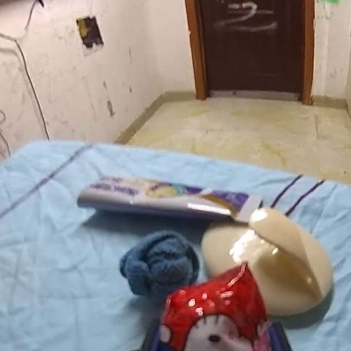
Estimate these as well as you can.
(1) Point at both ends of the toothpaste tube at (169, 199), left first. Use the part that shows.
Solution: (77, 190) and (261, 211)
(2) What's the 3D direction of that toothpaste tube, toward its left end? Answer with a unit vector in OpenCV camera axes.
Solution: (-0.93, -0.09, 0.37)
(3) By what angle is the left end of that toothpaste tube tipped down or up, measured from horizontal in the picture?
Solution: Up by 7°.
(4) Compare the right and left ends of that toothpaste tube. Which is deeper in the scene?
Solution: Left.
